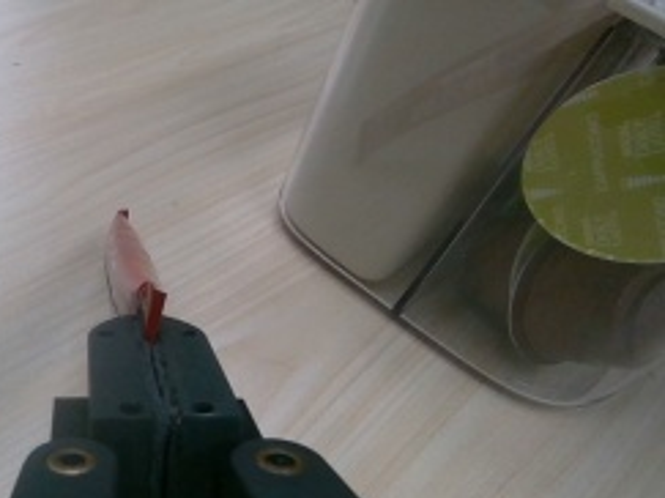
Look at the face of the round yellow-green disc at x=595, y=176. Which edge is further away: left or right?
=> Left.
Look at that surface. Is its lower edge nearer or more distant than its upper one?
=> More distant.
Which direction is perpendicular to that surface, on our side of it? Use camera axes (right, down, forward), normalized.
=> (-0.45, 0.43, -0.78)
